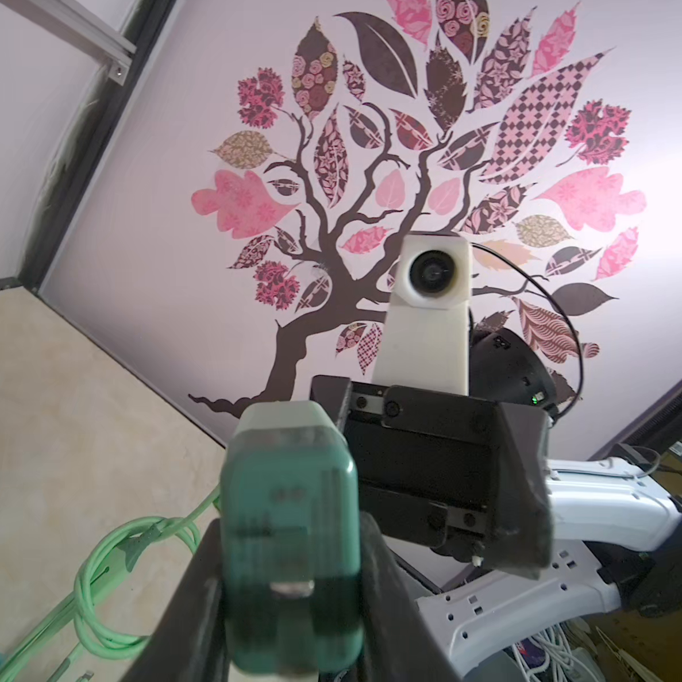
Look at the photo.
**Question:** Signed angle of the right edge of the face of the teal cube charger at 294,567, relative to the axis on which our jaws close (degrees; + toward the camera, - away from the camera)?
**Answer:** 1

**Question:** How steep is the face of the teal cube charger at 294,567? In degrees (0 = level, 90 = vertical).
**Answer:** 74 degrees

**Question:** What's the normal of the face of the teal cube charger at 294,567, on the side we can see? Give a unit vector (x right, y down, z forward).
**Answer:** [0.14, 0.05, -0.99]

